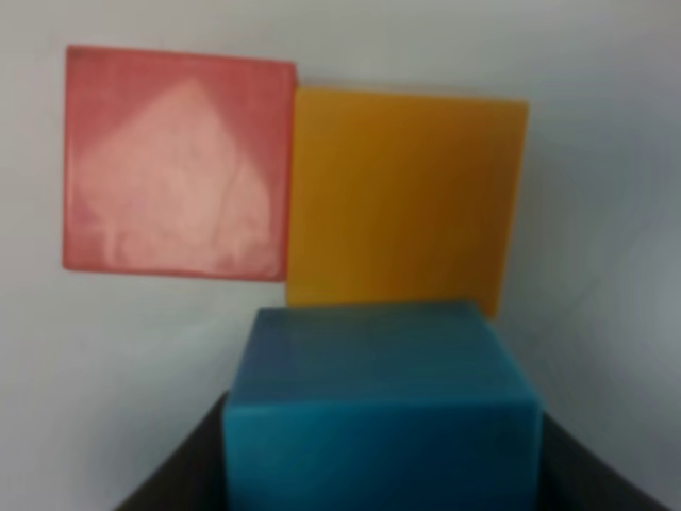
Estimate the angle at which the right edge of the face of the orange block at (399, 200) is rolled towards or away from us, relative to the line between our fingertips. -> 2 degrees away
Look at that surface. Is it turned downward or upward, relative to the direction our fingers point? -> up
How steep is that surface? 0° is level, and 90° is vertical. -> 3 degrees
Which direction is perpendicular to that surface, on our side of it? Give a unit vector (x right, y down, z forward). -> x=0.05, y=0.11, z=-0.99
